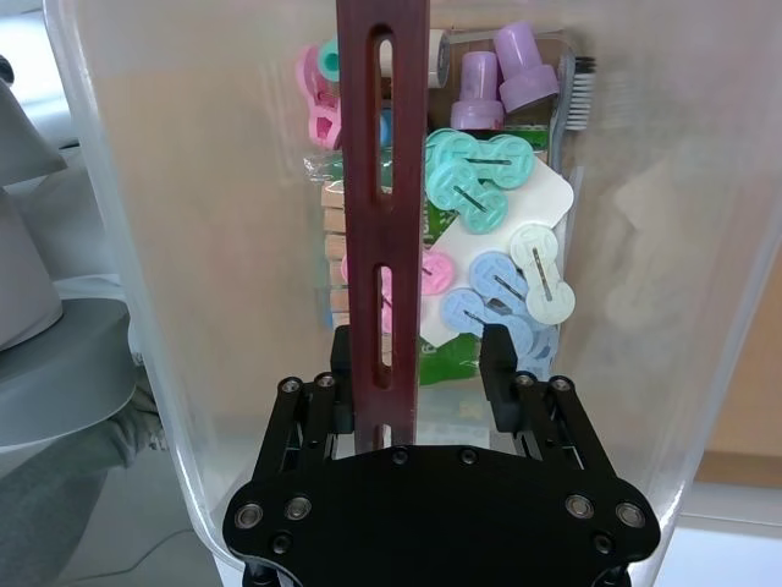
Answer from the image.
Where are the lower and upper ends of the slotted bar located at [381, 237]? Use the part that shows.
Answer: [384, 451] and [378, 0]
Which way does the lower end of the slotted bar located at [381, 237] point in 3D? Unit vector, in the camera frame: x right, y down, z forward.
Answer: x=0.01, y=0.90, z=0.43
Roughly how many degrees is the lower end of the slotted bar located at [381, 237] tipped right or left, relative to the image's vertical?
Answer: Right by 1°
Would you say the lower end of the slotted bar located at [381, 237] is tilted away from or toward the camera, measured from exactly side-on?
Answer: Away from the camera
